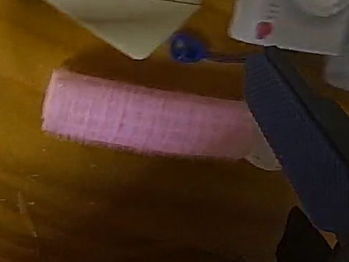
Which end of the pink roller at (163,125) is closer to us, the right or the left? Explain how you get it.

Ends: right (283,139); left (43,101)
Axis, left to right (right, down, forward): x=0.90, y=0.16, z=0.40
Result: left

